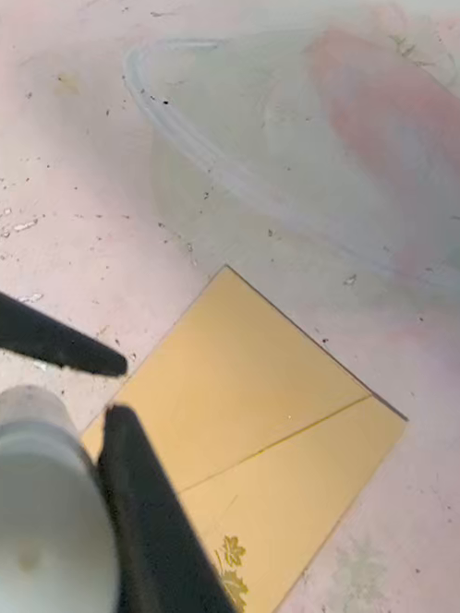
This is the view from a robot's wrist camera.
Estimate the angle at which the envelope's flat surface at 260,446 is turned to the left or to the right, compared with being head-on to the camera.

to the right by 5 degrees

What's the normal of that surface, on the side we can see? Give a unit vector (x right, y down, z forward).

(0.06, -0.26, -0.96)

